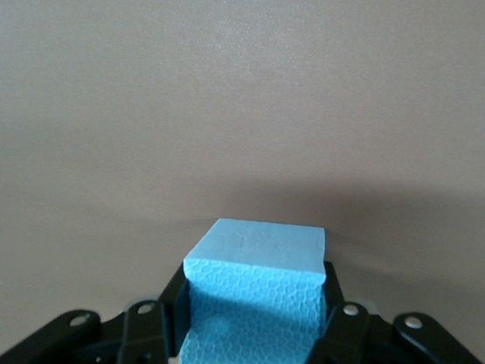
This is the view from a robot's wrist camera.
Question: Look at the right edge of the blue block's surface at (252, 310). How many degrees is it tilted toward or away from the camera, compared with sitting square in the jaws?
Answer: 4 deg toward

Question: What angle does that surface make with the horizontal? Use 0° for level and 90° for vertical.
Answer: 2 deg

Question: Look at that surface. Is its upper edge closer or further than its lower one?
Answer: Closer

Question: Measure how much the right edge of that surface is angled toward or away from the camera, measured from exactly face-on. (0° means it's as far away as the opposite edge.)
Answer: 9 deg toward

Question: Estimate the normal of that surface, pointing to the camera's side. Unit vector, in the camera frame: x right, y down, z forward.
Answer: [-0.18, 0.13, -0.97]

